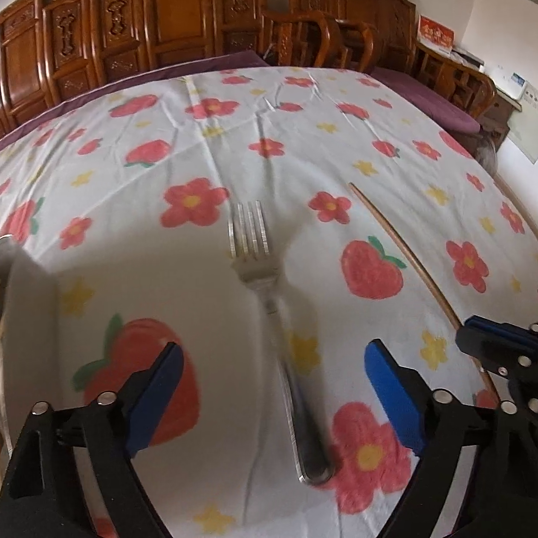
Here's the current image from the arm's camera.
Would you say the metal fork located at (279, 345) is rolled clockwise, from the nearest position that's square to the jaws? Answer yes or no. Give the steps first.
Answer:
Ends: upper (241, 202); lower (319, 484)
Axis, lower to upper (right, down, forward): x=-0.24, y=-0.84, z=0.48
Fingers: x=0.01, y=-0.25, z=0.97
Result: no
